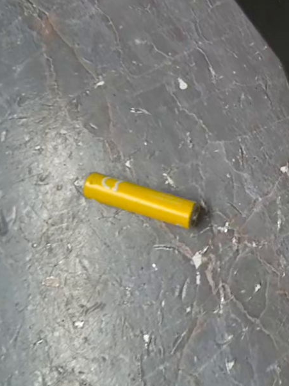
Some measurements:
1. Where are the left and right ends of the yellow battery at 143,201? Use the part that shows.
84,184 and 197,217
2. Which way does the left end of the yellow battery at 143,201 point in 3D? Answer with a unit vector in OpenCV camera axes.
x=-0.87, y=-0.27, z=0.41
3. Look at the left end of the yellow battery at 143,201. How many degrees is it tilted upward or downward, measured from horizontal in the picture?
16° upward
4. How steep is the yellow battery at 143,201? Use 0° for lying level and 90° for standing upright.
1°
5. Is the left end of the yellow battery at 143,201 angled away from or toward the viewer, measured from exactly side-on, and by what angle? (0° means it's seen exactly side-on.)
24° away from the viewer
